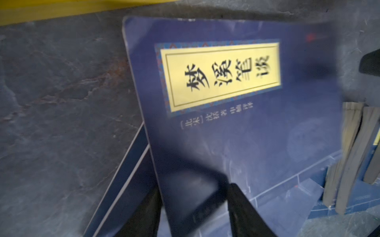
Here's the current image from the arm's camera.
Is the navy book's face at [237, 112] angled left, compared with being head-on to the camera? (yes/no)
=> no
